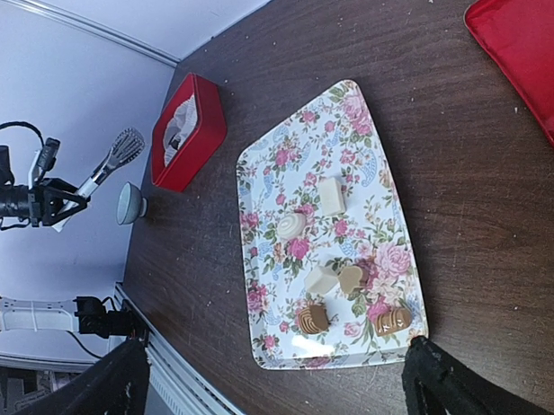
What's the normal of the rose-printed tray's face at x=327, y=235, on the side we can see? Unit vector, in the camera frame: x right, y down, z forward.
(-0.71, -0.20, -0.68)
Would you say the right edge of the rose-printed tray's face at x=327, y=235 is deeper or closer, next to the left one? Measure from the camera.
closer
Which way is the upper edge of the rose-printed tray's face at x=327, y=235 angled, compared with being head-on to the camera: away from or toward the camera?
away from the camera
